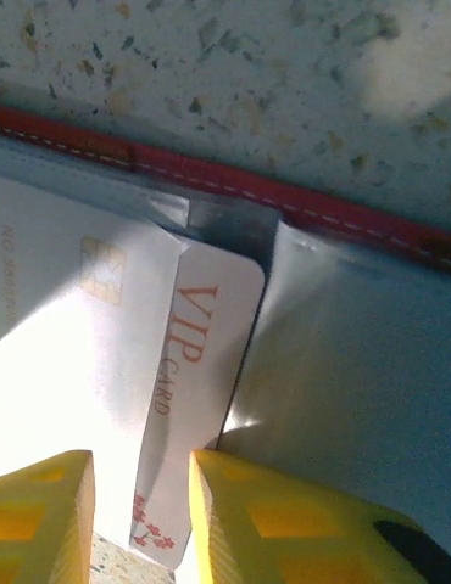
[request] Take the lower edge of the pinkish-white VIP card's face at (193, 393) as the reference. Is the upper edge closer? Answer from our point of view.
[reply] yes
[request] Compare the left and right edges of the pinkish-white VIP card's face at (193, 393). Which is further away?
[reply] the left edge
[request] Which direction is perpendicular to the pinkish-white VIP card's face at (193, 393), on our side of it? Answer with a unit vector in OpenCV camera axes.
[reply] [-0.33, 0.42, -0.84]
